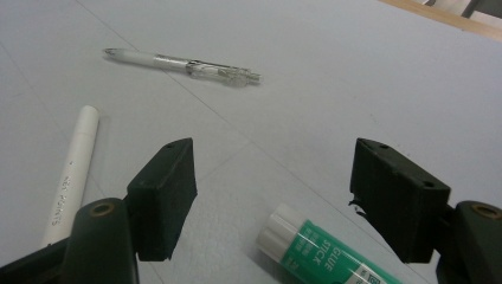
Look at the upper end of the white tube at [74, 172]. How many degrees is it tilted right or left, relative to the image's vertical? 16 degrees right
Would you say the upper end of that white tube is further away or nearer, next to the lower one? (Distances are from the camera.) Further away
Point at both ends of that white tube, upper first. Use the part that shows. [93, 107] and [54, 246]
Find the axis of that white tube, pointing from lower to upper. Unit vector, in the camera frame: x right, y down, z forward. [-0.21, -0.75, 0.63]
